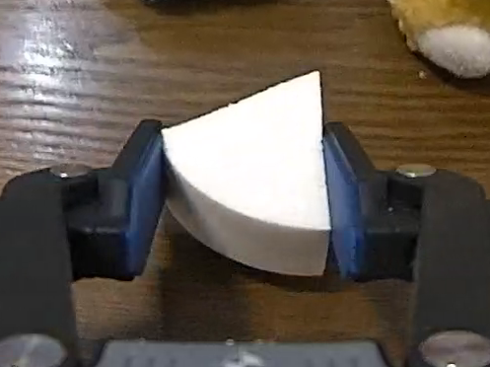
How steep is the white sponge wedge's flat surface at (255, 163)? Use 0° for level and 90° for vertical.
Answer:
2°
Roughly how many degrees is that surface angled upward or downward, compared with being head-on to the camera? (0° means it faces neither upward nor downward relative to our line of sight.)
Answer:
up by 37°
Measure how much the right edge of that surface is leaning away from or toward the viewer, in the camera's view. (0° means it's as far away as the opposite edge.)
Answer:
away by 2°
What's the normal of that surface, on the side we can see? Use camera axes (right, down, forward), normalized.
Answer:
x=0.02, y=-0.58, z=-0.81
